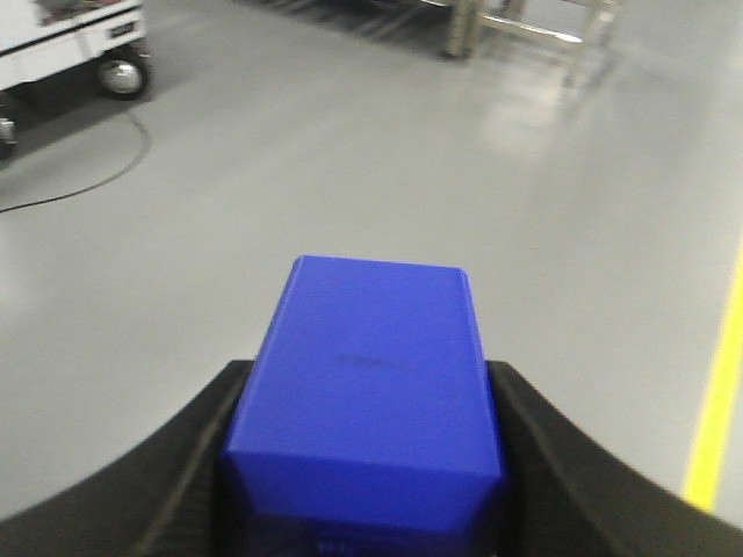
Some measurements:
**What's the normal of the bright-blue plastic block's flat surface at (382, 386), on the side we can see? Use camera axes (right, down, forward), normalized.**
x=0.07, y=-0.88, z=-0.46

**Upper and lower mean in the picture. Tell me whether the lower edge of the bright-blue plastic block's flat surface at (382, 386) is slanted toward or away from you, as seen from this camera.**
Toward

